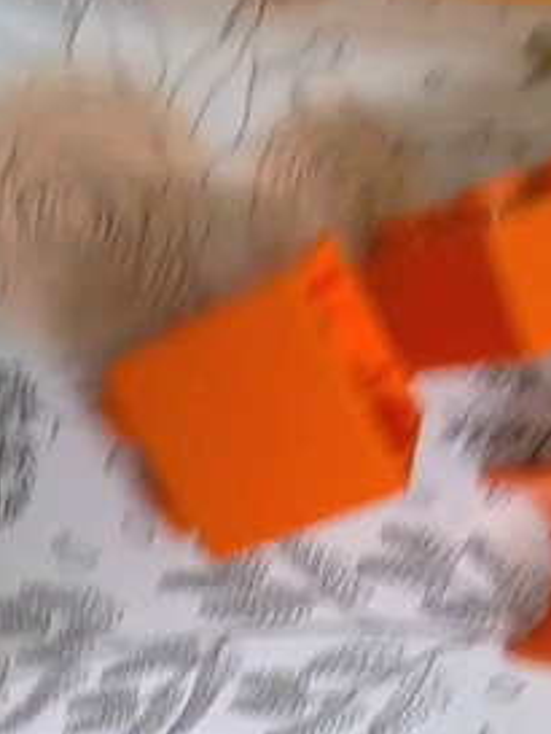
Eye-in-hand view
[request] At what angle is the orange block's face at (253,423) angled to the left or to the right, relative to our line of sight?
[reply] 14° left
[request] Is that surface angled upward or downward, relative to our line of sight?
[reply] down
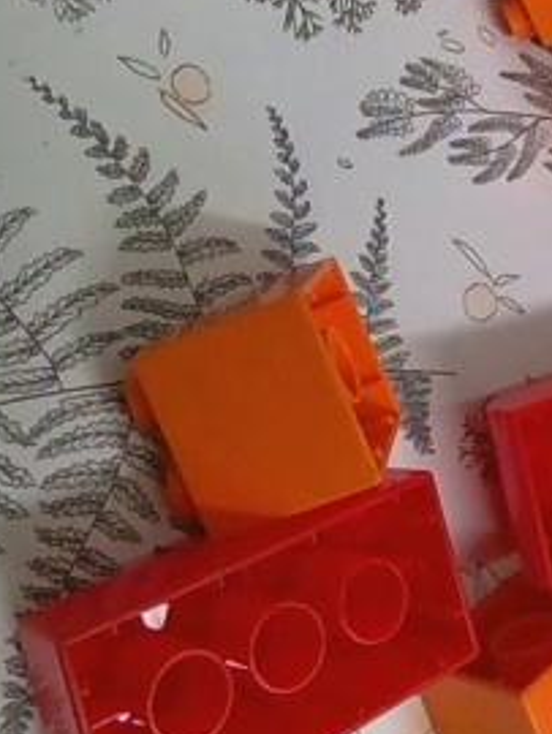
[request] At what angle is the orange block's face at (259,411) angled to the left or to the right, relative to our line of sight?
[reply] 14° left
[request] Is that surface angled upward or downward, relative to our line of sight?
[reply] down
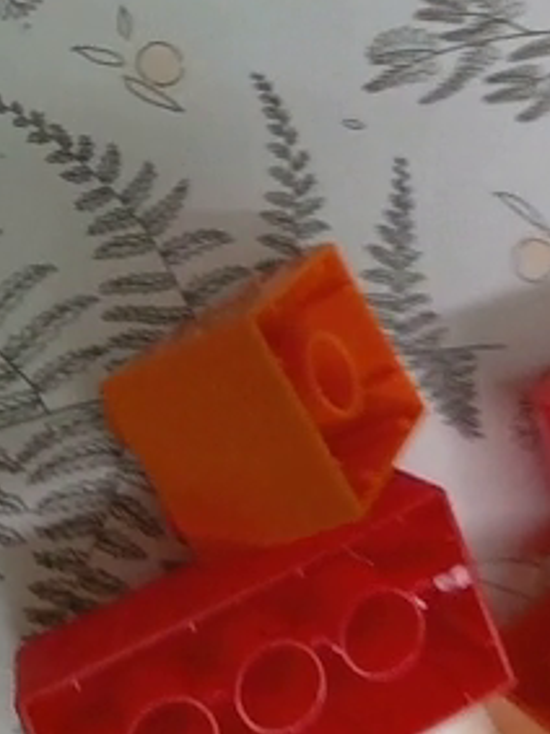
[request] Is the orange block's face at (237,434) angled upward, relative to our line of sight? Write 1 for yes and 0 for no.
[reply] 0
